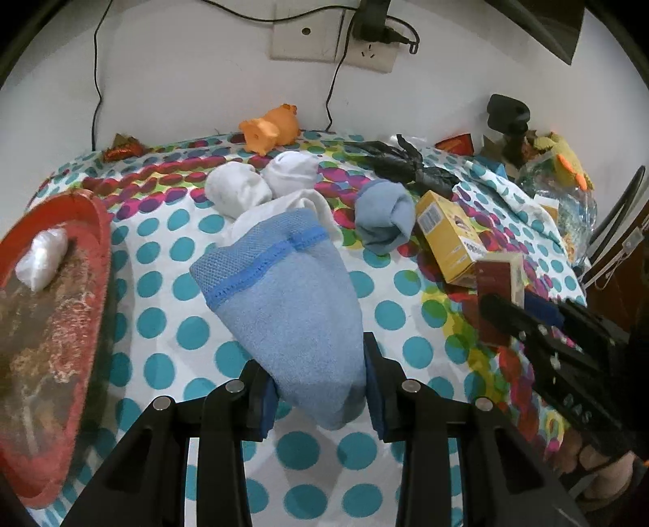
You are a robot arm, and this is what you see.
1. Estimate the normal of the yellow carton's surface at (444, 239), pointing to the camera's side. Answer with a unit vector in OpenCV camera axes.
[-0.88, -0.16, -0.44]
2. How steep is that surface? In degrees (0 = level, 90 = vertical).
72°
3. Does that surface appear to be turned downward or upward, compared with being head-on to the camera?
up
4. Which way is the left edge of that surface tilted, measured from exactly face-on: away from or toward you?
away
